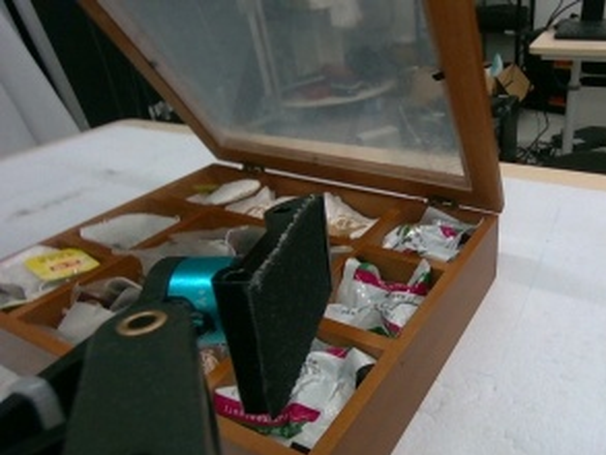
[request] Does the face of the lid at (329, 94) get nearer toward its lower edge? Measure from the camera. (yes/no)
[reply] No
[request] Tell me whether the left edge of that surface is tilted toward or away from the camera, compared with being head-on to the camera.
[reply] Away from the camera
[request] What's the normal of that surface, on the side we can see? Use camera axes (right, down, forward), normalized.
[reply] (-0.50, 0.78, -0.38)
